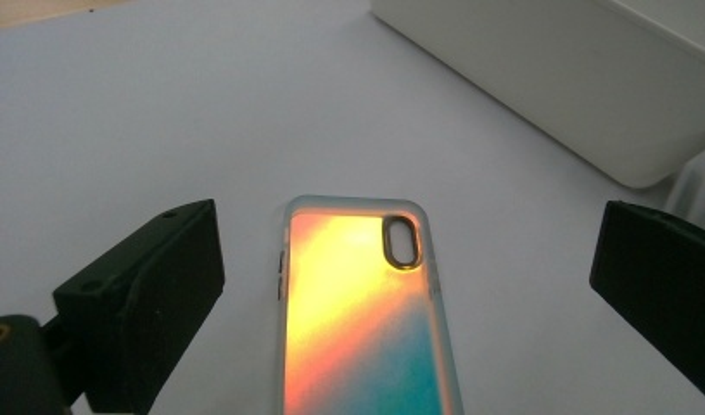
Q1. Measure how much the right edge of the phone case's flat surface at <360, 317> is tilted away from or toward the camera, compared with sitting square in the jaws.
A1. Away by 12°

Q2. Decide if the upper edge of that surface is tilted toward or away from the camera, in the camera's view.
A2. Away

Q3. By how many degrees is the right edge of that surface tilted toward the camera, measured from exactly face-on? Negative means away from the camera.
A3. -11

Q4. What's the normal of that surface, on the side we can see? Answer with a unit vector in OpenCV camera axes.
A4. x=0.17, y=-0.57, z=-0.81

